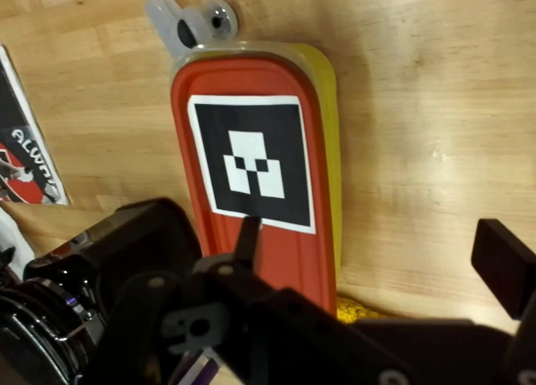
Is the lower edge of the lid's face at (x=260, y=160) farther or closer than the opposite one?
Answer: farther
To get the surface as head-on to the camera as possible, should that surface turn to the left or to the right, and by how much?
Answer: turn it 36° right
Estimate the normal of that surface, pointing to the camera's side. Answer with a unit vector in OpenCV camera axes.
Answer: x=-0.53, y=0.43, z=-0.73
